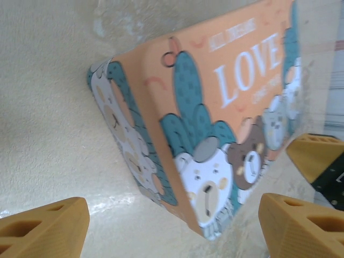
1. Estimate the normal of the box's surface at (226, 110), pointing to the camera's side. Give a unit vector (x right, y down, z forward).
x=0.66, y=0.12, z=-0.74
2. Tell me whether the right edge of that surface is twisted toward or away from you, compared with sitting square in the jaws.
Away from me
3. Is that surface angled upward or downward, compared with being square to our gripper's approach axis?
Upward
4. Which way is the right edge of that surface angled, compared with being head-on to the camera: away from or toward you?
Away from me
